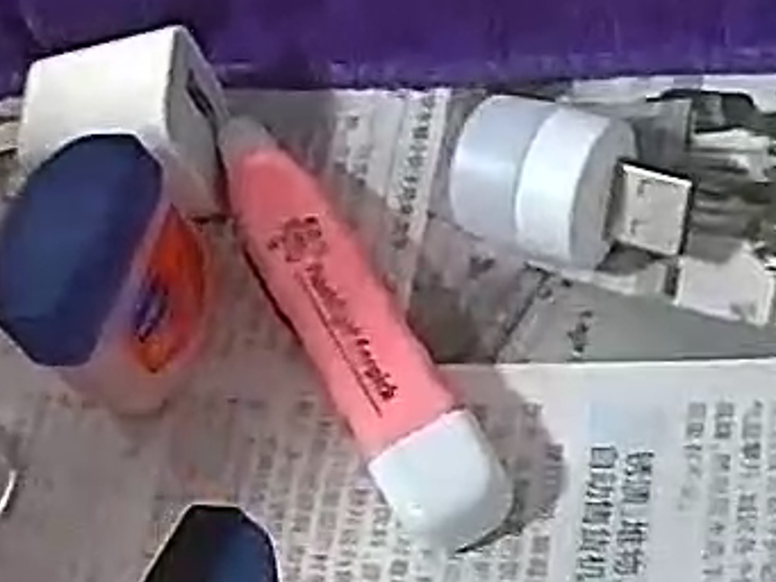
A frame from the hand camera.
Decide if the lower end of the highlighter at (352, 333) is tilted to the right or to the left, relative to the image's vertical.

to the right

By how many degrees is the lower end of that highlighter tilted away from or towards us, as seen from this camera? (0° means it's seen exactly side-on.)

towards us by 39 degrees

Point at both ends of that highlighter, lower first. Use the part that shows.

(481, 542) and (230, 120)

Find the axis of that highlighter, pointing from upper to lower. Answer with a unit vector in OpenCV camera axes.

(0.42, 0.66, -0.62)

